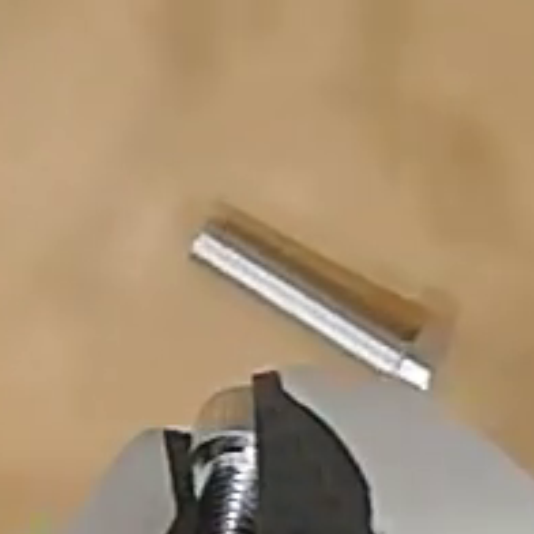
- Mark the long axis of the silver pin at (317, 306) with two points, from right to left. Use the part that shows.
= (433, 383) and (198, 228)
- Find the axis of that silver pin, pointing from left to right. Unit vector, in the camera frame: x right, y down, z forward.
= (0.84, 0.54, -0.06)
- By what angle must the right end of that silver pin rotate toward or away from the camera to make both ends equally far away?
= 0°
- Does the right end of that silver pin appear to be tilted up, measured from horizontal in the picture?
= no
